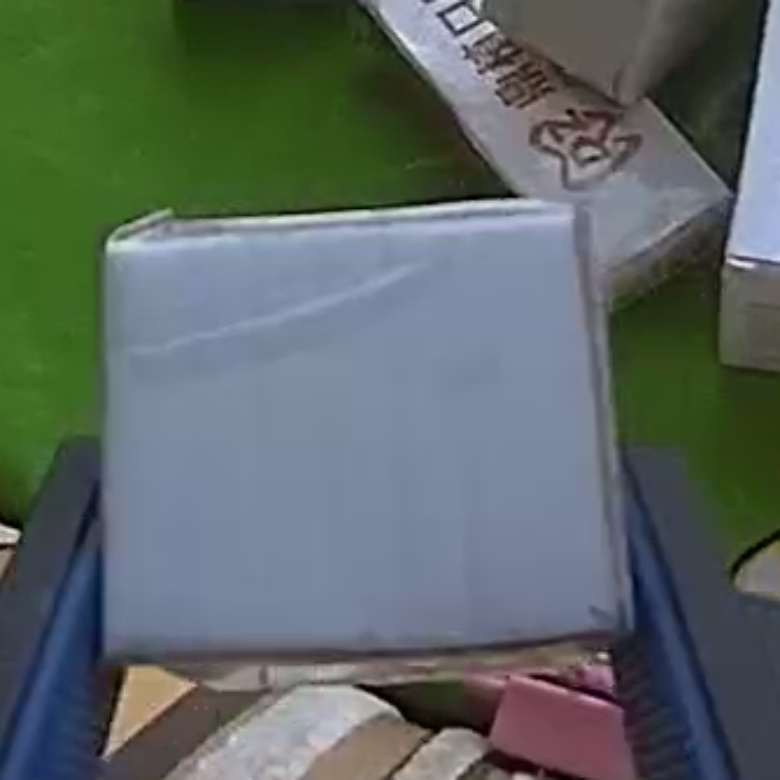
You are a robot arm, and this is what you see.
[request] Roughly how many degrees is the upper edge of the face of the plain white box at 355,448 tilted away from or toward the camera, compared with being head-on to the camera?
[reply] Away from the camera by 13°
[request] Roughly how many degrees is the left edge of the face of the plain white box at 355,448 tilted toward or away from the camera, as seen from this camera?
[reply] Away from the camera by 7°
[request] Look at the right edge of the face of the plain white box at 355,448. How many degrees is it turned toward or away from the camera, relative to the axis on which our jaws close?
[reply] Toward the camera by 7°
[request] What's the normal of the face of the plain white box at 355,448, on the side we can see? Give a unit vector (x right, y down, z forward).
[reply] [-0.10, -0.25, -0.96]
